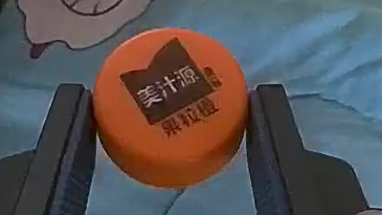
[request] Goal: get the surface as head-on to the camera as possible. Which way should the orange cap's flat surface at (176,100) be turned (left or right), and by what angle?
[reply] Turn it 2 degrees right
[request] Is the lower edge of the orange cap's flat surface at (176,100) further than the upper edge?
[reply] No
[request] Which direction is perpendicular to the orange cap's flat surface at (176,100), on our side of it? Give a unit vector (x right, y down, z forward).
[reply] [-0.02, -0.39, -0.92]
